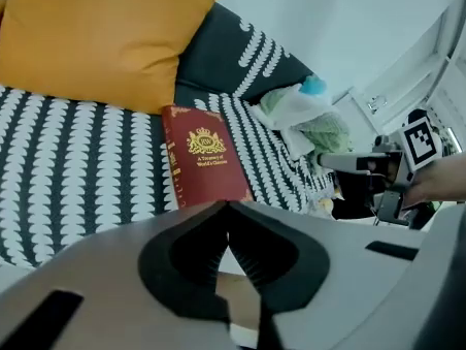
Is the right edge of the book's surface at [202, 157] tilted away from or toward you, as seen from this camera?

away

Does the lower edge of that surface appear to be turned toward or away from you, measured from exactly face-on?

toward

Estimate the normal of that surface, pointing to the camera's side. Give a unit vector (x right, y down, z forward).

x=0.59, y=-0.29, z=-0.76

